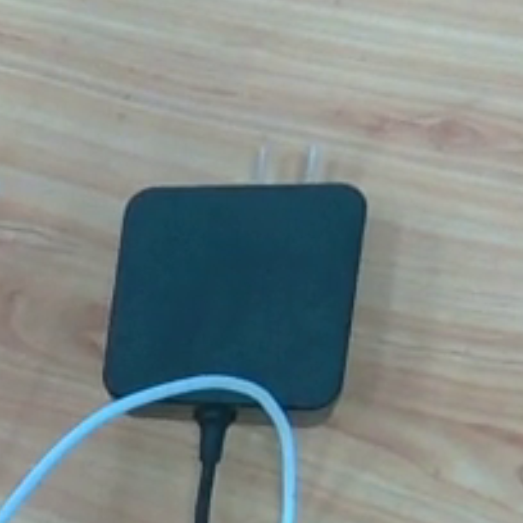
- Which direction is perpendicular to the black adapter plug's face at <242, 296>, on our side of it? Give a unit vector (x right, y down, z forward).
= (-0.01, -0.30, -0.95)
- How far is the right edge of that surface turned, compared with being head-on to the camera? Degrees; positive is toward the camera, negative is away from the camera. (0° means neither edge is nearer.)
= 1
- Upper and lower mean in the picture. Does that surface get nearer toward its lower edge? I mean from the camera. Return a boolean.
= true
